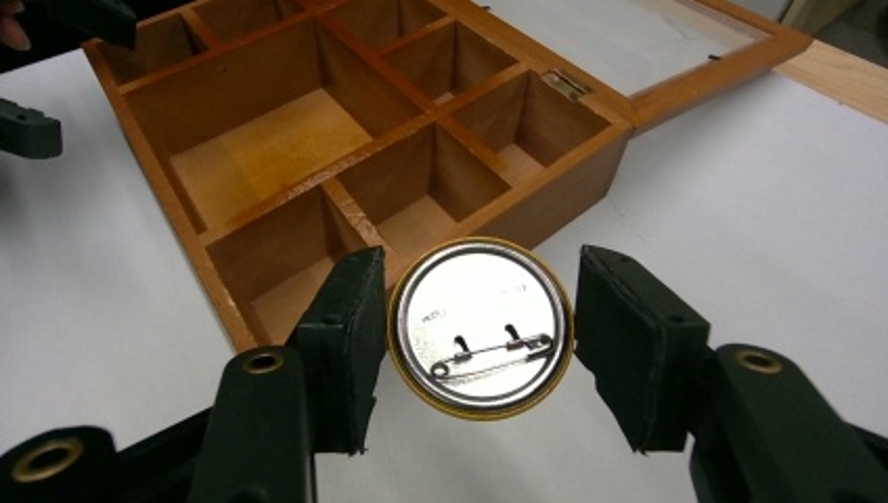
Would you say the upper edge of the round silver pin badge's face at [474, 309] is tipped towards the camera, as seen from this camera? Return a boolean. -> false
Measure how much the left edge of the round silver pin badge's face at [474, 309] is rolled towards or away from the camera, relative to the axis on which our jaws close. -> 1 deg away
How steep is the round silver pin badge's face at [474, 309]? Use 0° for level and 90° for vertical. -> 10 deg
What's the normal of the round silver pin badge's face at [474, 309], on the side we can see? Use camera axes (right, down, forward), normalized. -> [-0.01, -0.40, -0.92]
